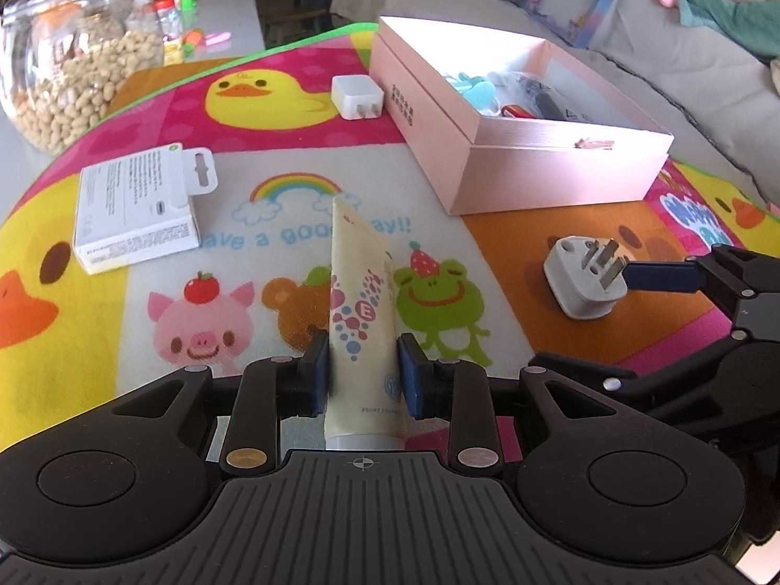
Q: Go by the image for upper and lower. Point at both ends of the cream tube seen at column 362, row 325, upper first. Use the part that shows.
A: column 357, row 197 and column 366, row 451
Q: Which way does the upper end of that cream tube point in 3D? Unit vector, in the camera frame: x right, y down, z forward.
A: (-0.08, -0.77, 0.64)
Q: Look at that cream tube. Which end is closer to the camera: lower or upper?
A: the lower end
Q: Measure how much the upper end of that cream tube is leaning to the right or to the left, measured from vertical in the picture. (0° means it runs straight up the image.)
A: to the left by 2 degrees
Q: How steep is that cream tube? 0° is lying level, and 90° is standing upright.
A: 4 degrees
